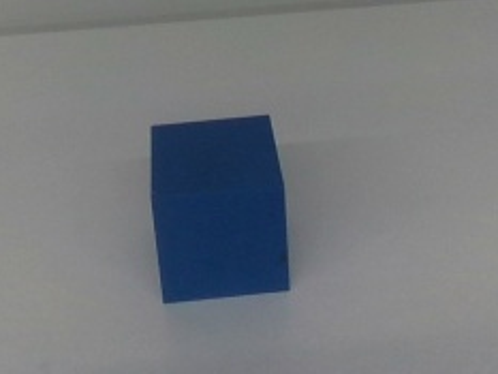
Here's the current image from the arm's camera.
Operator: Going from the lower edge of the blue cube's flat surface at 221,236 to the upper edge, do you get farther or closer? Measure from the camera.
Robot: closer
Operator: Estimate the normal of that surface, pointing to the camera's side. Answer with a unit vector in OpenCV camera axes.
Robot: x=0.09, y=0.64, z=-0.76
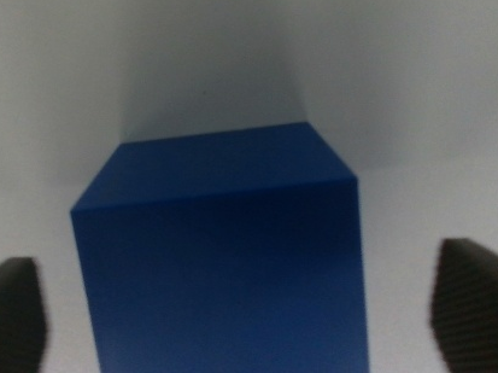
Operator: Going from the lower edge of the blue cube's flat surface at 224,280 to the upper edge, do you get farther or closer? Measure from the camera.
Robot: closer
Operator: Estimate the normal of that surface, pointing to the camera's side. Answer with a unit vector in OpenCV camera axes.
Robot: x=0.05, y=0.28, z=-0.96
